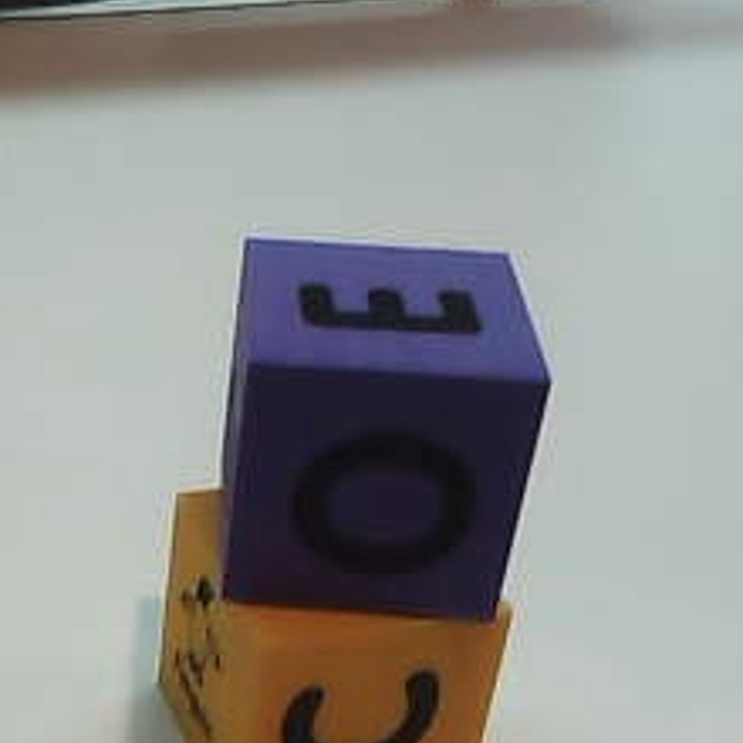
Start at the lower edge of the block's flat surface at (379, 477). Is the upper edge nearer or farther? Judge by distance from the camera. nearer
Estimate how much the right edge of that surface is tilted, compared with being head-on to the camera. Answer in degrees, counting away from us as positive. 5
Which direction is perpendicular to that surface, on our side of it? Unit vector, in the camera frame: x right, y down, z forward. x=0.08, y=0.48, z=-0.87
